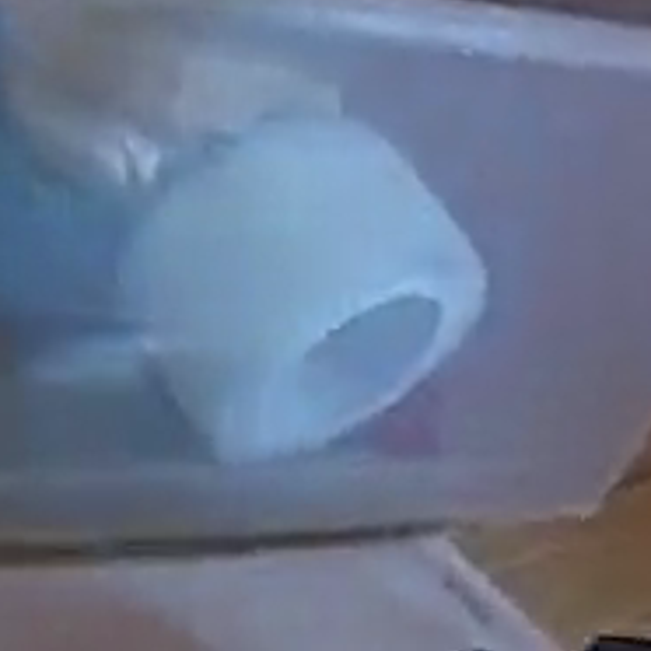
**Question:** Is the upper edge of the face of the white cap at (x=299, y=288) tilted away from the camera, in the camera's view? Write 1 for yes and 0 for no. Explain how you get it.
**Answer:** Normal (right, down, forward): (0.43, 0.70, -0.57)
Result: 0

